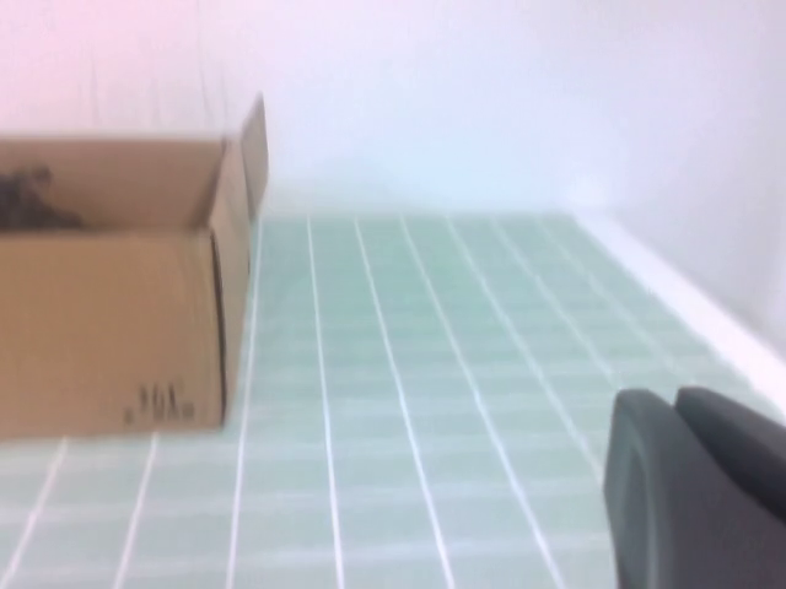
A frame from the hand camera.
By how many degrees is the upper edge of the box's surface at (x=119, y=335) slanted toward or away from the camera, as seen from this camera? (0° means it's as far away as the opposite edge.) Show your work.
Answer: Normal (right, down, forward): (0.16, 0.45, -0.88)
Result: Toward by 30°.
